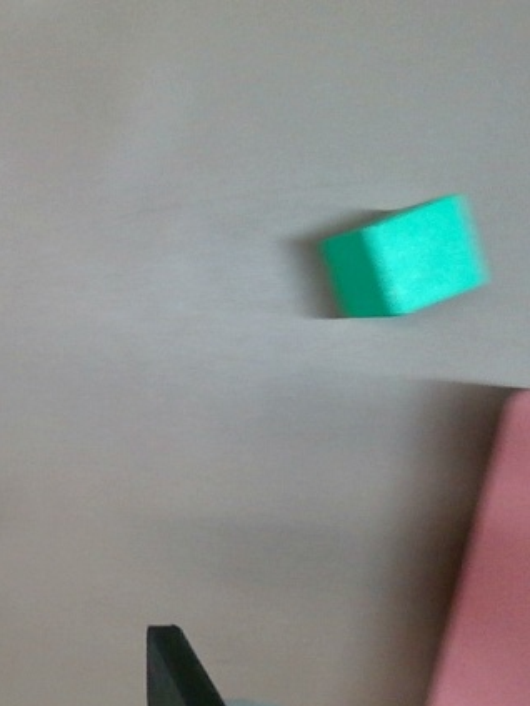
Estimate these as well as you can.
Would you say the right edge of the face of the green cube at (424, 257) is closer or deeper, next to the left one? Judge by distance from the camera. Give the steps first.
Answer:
Normal (right, down, forward): (0.38, 0.01, -0.93)
Result: Deeper.
